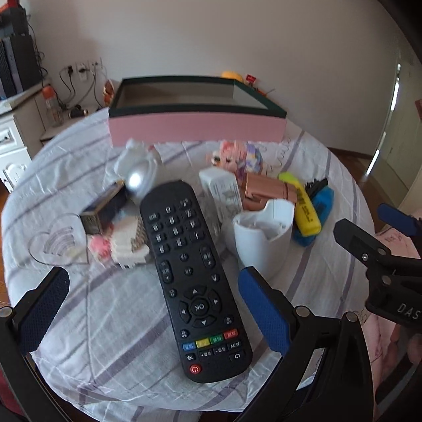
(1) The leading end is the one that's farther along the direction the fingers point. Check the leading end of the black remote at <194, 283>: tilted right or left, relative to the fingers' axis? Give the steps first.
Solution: Ends: upper <162, 184>; lower <223, 381>
Axis, lower to upper (right, down, forward): x=-0.37, y=-0.78, z=0.51
Fingers: x=-0.28, y=-0.27, z=0.92
Result: left
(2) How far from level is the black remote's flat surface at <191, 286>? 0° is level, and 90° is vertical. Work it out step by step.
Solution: Normal (right, down, forward): x=-0.01, y=-0.54, z=-0.84
Up: x=0.15, y=-0.67, z=-0.73
Result: 13°
